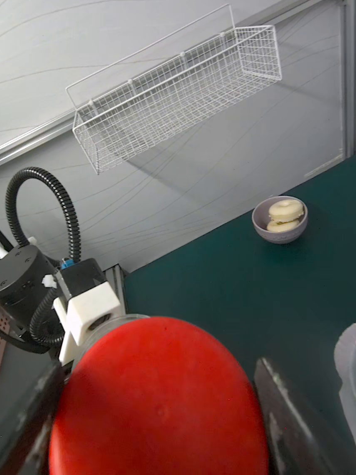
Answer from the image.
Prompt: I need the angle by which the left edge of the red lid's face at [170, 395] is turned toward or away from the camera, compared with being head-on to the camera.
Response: 7 degrees toward

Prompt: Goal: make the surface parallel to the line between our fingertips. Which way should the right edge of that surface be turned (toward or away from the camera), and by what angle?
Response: turn it 5 degrees toward the camera

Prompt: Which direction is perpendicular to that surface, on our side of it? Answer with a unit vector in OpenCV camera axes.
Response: (0.15, -0.56, -0.81)

